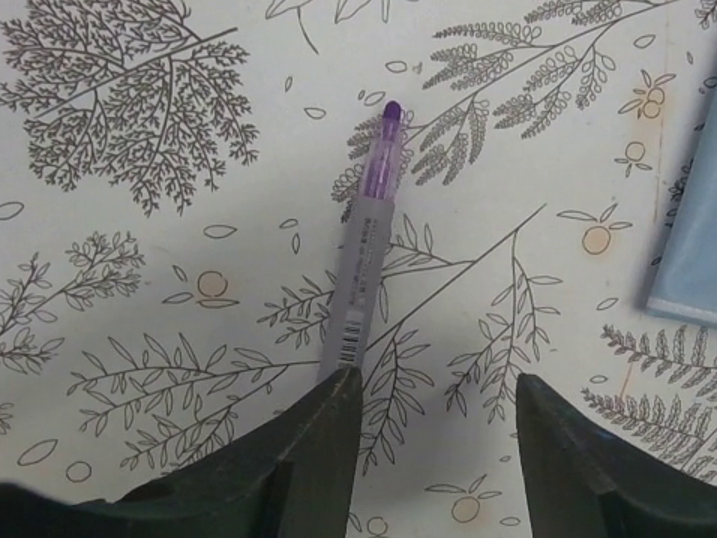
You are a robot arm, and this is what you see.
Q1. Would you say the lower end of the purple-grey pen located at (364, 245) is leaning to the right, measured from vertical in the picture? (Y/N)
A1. N

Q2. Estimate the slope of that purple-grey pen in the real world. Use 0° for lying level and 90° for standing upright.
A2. 0°.

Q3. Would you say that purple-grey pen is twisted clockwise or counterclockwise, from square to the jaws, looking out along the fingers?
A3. Clockwise.

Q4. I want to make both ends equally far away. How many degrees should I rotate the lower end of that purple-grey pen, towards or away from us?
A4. Turn it towards us by 1°.

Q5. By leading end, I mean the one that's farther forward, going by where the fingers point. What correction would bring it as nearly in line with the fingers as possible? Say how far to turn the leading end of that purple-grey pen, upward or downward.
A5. Turn it downward by 46°.

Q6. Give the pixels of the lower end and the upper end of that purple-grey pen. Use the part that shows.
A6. (335, 383) and (395, 102)

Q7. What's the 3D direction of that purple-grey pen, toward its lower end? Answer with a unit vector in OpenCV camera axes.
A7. [-0.21, 0.98, 0.06]

